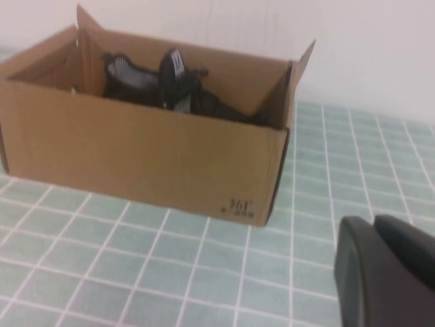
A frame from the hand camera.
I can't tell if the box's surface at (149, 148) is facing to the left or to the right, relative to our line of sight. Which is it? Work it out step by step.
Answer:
Normal (right, down, forward): x=-0.20, y=0.57, z=-0.80
Result: left
